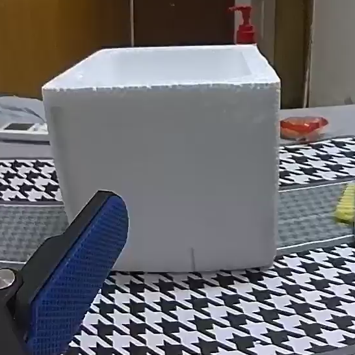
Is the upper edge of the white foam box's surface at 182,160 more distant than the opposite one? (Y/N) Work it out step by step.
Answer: Normal (right, down, forward): [-0.06, 0.46, -0.89]
Result: N
